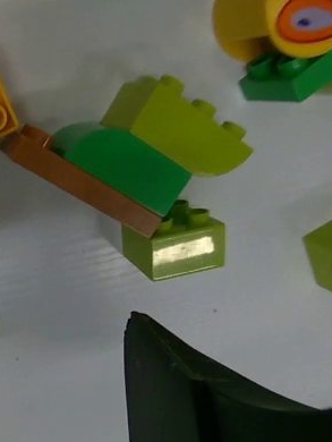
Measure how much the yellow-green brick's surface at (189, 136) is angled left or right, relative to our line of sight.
Right by 30°
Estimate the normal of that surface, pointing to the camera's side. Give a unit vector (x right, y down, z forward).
x=0.45, y=0.27, z=-0.85
